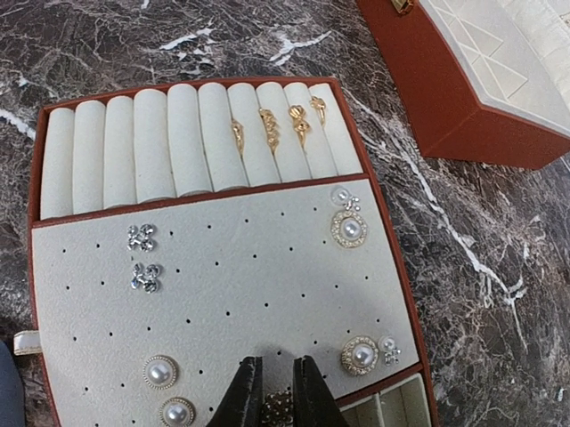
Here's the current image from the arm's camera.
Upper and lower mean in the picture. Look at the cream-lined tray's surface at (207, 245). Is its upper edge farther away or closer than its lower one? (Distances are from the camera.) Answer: farther away
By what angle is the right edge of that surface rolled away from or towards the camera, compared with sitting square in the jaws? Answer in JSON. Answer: {"direction": "away", "degrees": 13}
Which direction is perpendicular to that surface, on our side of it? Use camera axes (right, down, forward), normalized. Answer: (0.23, -0.35, -0.91)
